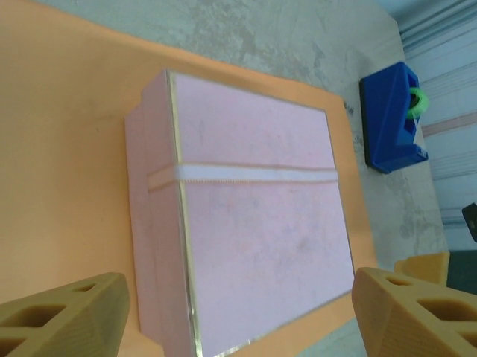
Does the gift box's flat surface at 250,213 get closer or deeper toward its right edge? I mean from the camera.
Deeper.

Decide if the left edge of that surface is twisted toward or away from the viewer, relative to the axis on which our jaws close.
Toward.

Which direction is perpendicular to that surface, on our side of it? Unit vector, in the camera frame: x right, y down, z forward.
(0.64, -0.18, -0.75)

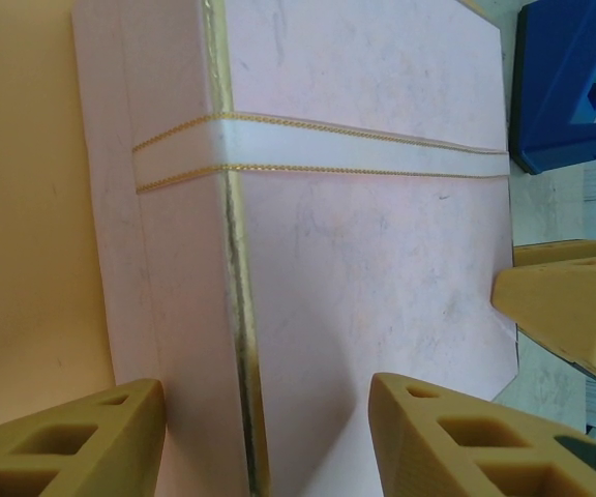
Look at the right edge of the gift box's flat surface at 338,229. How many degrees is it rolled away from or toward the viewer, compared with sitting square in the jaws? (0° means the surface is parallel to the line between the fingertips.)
42 degrees away.

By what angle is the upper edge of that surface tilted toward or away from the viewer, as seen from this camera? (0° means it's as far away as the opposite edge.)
3 degrees away.

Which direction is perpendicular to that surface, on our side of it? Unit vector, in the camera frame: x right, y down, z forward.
(0.73, 0.00, -0.68)

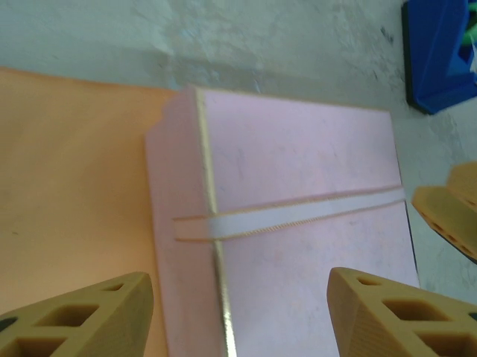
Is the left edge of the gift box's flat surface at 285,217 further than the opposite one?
No.

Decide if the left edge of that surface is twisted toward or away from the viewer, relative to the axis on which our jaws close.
Toward.

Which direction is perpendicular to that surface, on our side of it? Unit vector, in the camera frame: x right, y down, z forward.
(0.56, -0.12, -0.82)

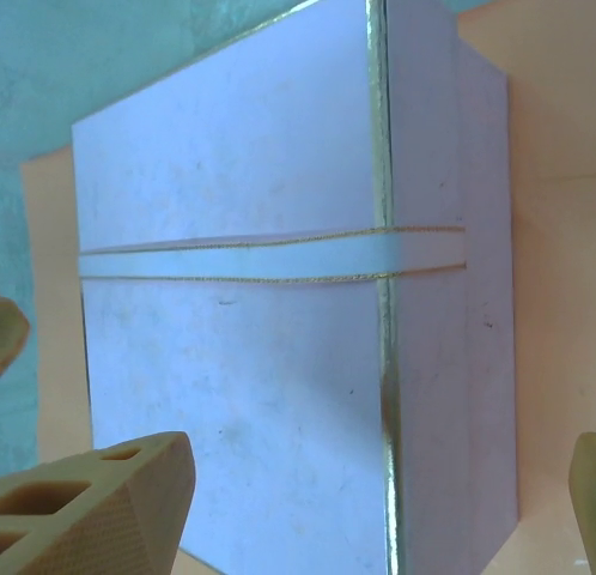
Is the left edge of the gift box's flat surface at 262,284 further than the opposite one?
Yes.

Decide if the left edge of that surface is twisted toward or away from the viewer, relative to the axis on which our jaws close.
Away.

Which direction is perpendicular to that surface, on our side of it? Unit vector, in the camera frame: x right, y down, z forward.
(-0.72, 0.07, -0.69)

